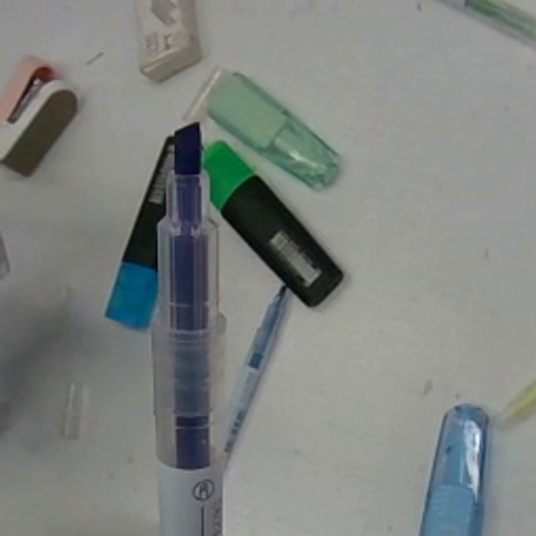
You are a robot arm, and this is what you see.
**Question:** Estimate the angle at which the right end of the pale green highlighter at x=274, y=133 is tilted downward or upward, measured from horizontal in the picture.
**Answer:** downward by 38 degrees

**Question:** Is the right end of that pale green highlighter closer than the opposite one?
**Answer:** yes

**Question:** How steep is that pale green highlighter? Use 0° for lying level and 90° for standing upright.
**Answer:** 4 degrees

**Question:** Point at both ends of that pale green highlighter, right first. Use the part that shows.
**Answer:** x=334, y=180 and x=211, y=84

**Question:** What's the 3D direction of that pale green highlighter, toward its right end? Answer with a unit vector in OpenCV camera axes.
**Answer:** [0.68, 0.57, -0.46]

